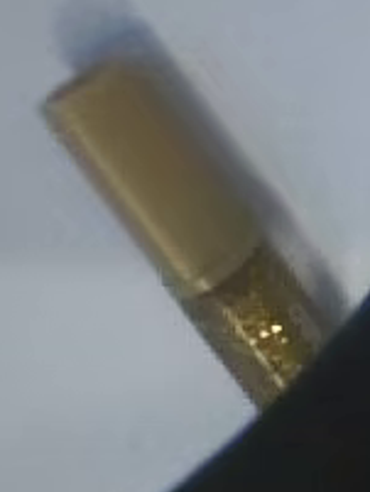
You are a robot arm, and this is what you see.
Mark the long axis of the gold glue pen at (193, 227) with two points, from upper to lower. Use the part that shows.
(92, 68) and (292, 385)
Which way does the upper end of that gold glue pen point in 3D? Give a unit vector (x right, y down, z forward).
x=-0.50, y=-0.80, z=-0.32
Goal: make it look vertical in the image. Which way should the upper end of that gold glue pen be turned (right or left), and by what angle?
turn it right by 32 degrees
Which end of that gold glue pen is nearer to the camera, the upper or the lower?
the upper end
